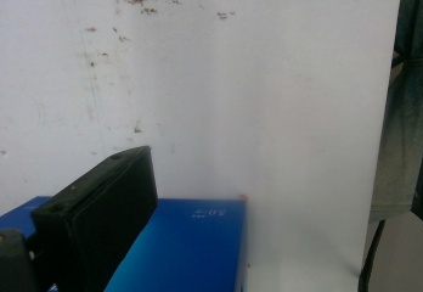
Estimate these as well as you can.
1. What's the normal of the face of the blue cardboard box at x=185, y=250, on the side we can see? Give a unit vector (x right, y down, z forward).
[-0.05, -0.95, -0.31]
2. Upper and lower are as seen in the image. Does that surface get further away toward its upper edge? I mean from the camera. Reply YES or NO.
YES
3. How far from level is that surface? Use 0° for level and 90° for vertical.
89 degrees.
